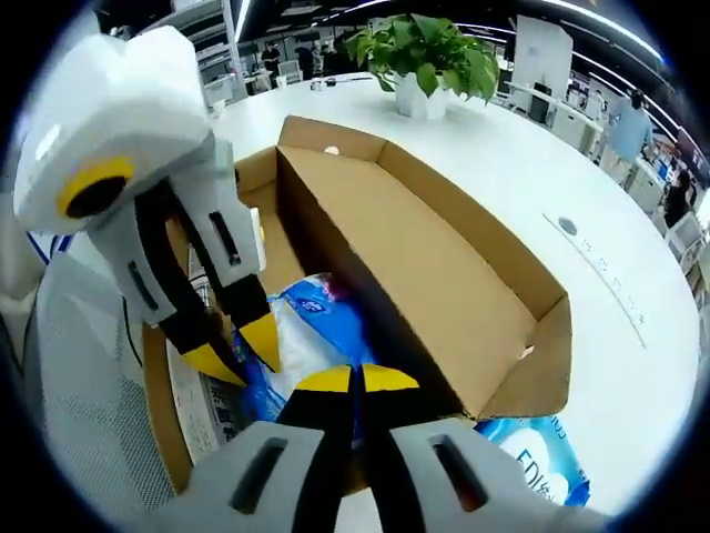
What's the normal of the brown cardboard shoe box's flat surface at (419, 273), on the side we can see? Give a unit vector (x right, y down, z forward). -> (0.37, -0.72, -0.59)
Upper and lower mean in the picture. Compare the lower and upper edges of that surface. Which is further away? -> upper
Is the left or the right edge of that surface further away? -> right
